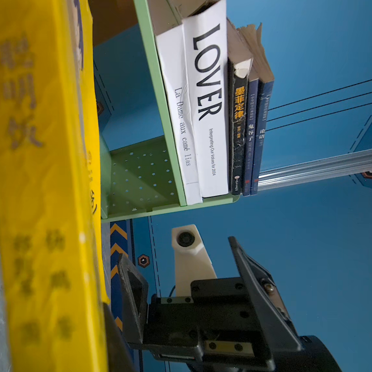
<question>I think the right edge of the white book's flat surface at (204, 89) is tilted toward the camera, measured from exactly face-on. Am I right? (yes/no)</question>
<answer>No</answer>
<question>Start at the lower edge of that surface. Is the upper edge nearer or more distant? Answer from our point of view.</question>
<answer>Nearer</answer>
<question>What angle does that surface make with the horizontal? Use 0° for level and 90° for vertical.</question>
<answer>89 degrees</answer>
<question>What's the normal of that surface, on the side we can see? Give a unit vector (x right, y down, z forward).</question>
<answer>(0.20, 0.76, -0.61)</answer>
